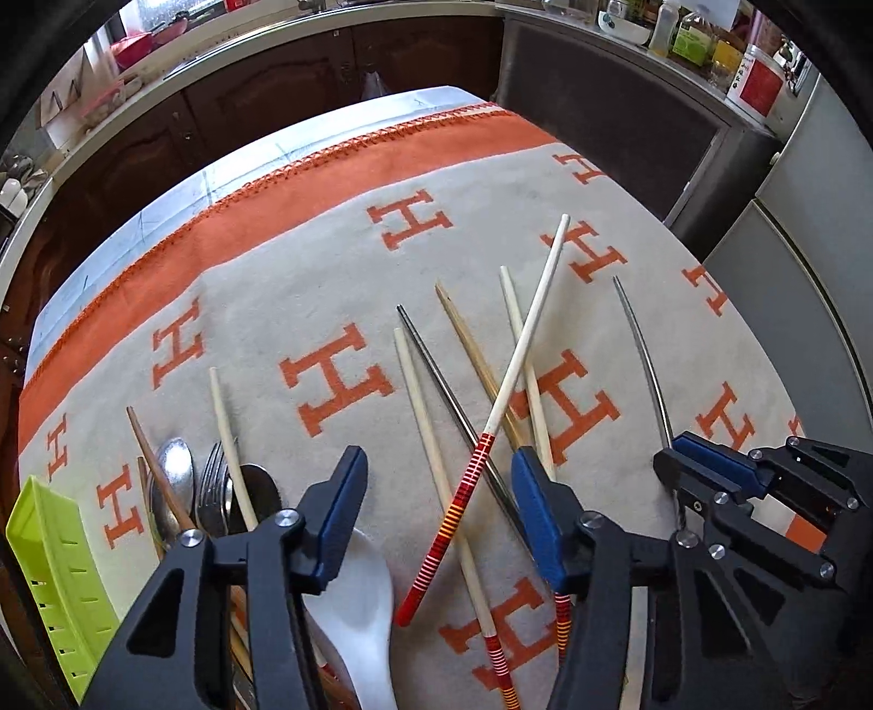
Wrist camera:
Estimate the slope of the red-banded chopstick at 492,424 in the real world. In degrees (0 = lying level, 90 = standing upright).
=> 2°
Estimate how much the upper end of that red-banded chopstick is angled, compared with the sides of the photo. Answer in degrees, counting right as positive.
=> 22
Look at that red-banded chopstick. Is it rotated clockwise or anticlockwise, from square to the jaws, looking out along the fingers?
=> clockwise
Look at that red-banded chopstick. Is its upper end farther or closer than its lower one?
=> farther
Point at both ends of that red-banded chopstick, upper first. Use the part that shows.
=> 565,214 and 398,625
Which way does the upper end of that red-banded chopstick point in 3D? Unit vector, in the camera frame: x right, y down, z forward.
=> x=0.41, y=-0.81, z=0.42
